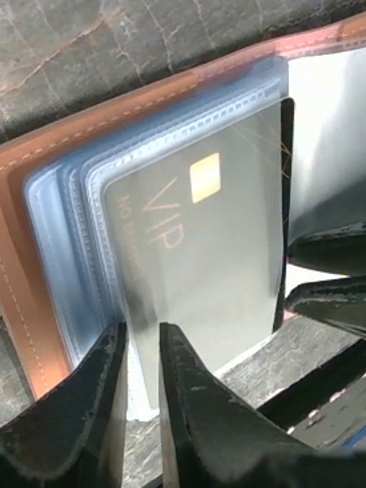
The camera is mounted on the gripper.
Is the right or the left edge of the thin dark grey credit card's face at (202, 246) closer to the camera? Left
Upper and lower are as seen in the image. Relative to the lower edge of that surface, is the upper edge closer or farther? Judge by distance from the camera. Closer
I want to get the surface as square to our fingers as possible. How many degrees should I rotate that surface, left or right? Turn it left by 35°
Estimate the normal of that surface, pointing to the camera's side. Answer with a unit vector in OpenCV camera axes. (0.60, 0.47, -0.65)
